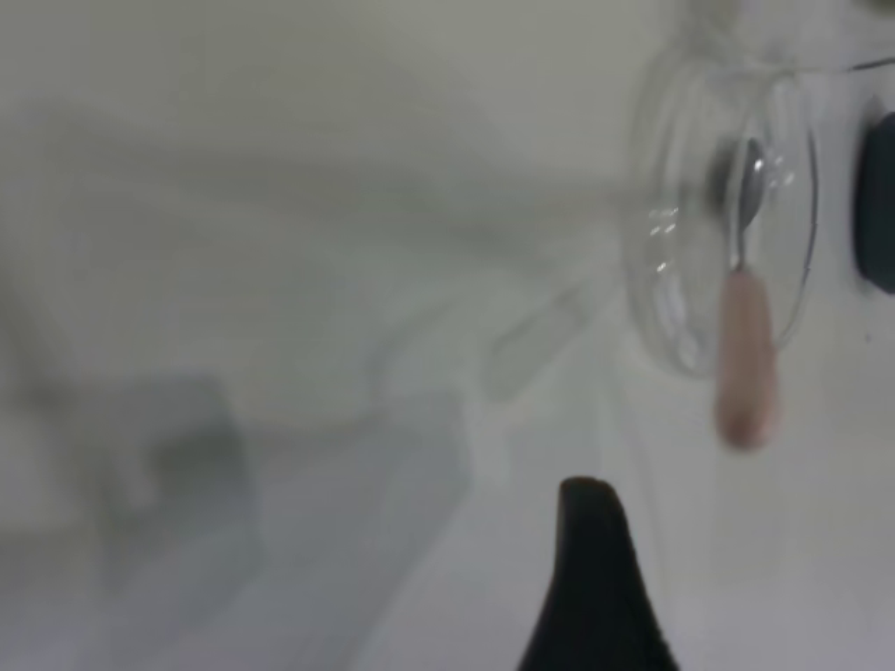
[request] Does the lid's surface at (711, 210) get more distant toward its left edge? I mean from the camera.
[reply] Nope.
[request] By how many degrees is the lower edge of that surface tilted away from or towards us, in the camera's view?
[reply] 1° away.
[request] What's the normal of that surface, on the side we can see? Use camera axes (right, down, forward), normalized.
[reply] [0.78, 0.07, -0.62]
